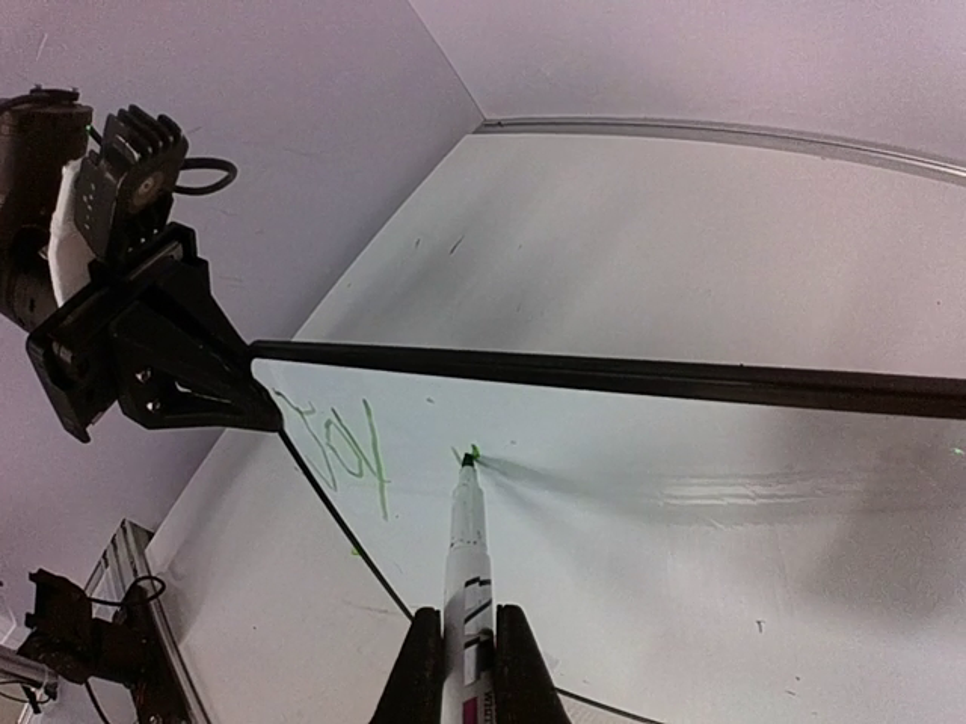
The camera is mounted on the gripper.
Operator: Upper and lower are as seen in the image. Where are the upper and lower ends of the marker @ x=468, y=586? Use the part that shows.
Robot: x=468, y=450 and x=468, y=723
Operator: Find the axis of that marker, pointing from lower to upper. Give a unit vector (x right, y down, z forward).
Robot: x=-0.02, y=-0.33, z=0.94
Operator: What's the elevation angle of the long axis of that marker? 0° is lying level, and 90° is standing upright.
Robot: 28°.
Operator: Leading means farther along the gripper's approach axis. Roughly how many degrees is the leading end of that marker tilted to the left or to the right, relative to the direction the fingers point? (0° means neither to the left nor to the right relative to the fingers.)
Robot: 0°.
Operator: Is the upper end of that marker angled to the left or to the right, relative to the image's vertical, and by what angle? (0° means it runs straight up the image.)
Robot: 0°.
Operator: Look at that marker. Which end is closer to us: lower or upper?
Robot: Lower.
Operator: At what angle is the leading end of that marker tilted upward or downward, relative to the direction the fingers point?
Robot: Down by 7°.
